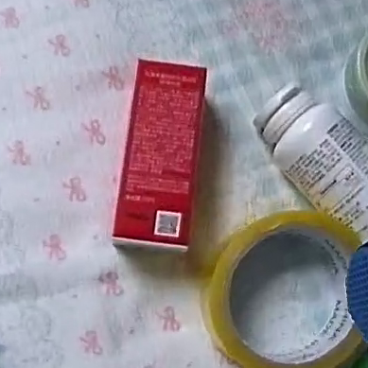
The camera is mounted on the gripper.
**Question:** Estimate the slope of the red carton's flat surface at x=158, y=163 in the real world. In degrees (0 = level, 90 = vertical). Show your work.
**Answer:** Normal (right, down, forward): (0.11, -0.17, -0.98)
Up: (0.10, -0.21, -0.97)
Result: 2 degrees.

